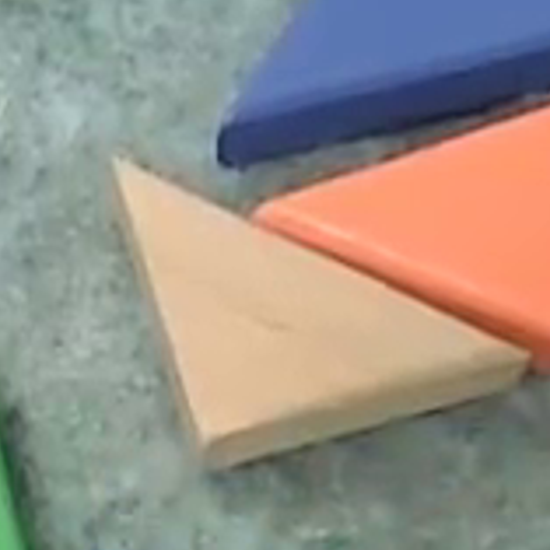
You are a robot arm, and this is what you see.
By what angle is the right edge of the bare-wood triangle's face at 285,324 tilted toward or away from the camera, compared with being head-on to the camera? 10 deg away from the camera.
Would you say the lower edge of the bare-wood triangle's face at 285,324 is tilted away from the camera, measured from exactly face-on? No.
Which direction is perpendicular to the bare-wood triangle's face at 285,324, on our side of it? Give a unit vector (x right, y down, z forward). [0.13, -0.60, -0.79]
